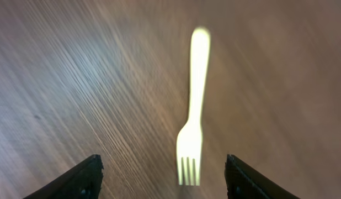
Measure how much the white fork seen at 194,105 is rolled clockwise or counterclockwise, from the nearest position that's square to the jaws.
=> CW by 9 deg
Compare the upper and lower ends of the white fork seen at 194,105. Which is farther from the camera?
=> upper
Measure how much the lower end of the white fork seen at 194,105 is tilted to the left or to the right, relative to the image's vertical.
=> left by 6 deg
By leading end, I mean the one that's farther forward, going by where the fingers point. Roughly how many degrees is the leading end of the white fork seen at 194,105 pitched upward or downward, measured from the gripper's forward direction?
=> up by 50 deg
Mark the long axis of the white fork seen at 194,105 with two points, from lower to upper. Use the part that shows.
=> 186,185 and 202,27
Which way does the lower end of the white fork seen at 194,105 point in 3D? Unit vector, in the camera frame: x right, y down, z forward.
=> x=-0.13, y=0.96, z=-0.24
